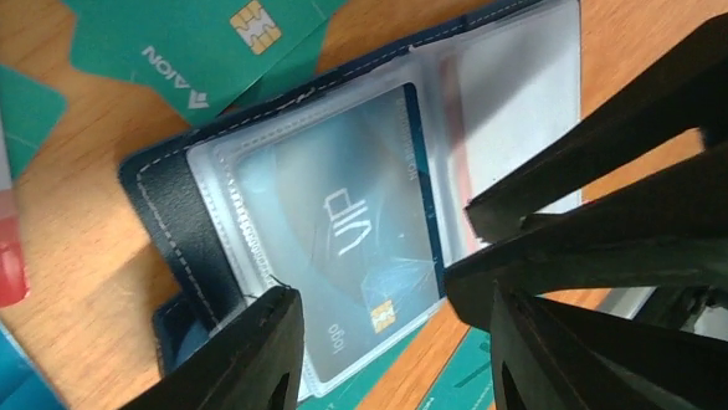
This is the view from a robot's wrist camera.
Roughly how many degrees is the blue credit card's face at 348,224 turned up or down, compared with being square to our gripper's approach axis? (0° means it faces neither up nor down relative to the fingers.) Up by 7°
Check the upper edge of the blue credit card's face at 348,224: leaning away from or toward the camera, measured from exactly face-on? Toward
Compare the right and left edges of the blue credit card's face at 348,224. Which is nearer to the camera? Left
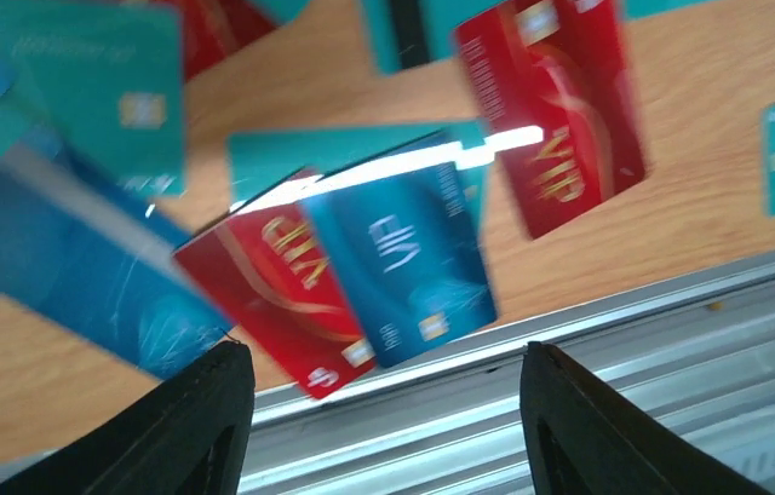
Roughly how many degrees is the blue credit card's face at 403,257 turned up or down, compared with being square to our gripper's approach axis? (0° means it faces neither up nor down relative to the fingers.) Up by 2°
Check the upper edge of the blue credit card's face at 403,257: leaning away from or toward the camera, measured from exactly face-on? Toward
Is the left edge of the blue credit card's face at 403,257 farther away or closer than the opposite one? Closer
